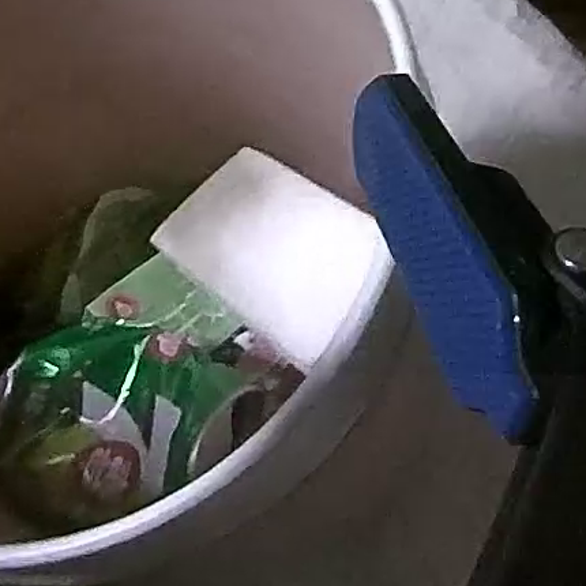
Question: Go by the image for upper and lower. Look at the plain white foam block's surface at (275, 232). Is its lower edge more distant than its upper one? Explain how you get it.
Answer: Normal (right, down, forward): (-0.18, -0.40, -0.90)
Result: no

